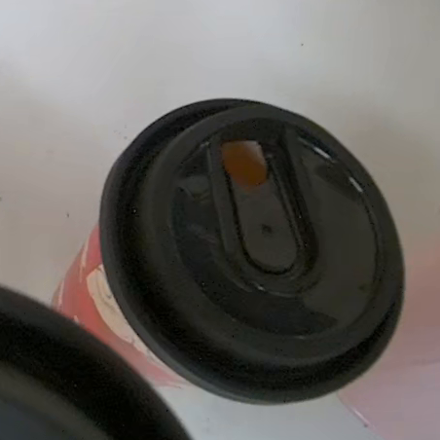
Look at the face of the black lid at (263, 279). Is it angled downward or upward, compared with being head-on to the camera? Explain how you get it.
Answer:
Normal (right, down, forward): x=0.41, y=-0.31, z=-0.86
Result: Upward
